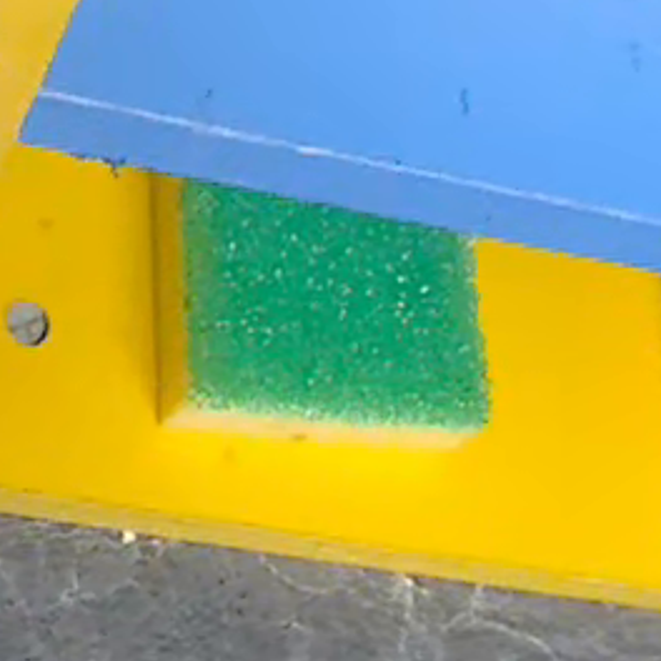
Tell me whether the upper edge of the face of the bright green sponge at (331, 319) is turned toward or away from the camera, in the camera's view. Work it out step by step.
Normal (right, down, forward): [0.39, -0.38, -0.84]
Result: away from the camera
